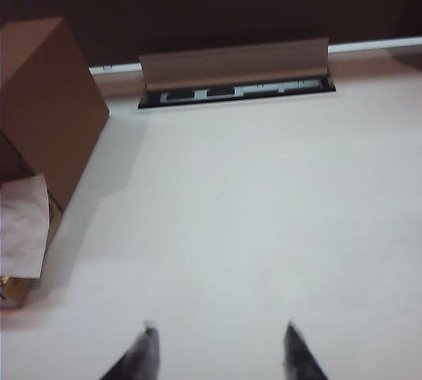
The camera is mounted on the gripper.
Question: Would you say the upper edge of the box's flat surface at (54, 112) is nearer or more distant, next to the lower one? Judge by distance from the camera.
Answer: More distant

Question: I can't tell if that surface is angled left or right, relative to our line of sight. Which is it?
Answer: Right

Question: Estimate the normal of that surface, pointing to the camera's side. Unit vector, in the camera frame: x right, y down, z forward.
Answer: x=0.98, y=-0.07, z=-0.19

